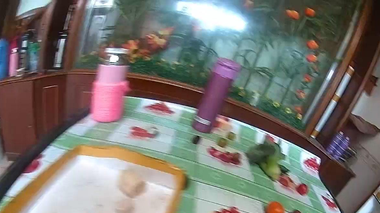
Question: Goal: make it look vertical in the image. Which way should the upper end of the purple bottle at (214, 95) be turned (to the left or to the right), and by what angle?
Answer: Turn it left by 21 degrees.

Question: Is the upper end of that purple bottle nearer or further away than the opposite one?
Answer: Nearer.

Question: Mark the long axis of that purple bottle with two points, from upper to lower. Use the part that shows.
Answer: (228, 59) and (200, 131)

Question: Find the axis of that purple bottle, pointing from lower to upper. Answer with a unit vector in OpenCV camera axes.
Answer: (0.29, -0.92, -0.26)

